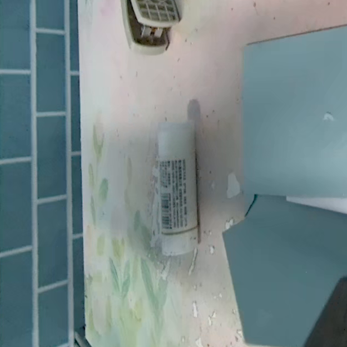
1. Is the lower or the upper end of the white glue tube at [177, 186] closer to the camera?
upper
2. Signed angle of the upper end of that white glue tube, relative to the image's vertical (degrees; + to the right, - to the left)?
-3
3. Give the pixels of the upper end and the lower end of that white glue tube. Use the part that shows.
[174, 121] and [180, 254]
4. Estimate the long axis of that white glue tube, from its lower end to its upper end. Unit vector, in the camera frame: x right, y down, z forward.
(-0.10, -0.99, -0.12)
